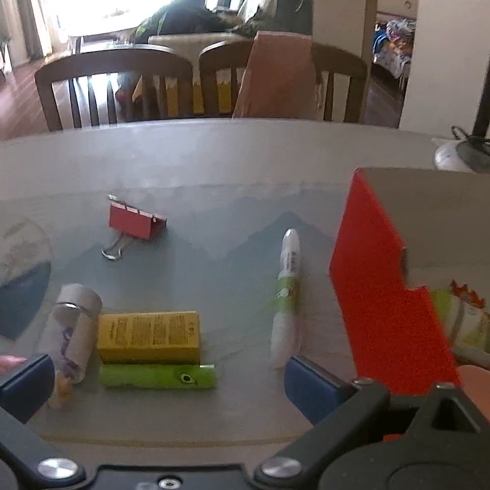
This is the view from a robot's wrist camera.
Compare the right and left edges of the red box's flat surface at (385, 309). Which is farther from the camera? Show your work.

Normal (right, down, forward): (-0.99, 0.03, -0.11)
Result: Left

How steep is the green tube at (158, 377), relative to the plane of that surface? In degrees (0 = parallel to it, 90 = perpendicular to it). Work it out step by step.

Ends: left (99, 375); right (216, 378)
Axis, right to left (right, down, forward): (-1.00, 0.02, -0.07)
Other normal: (-0.99, 0.03, -0.11)
Result: 88°

